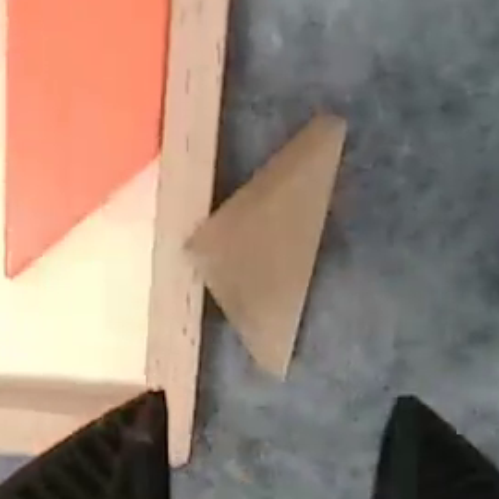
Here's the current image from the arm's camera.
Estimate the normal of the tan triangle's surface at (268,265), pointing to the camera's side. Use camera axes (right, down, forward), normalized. [0.27, 0.33, -0.91]
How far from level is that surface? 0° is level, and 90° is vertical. 15°
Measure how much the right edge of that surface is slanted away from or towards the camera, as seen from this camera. away from the camera by 18°
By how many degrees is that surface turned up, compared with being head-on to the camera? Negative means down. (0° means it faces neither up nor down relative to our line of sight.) -21
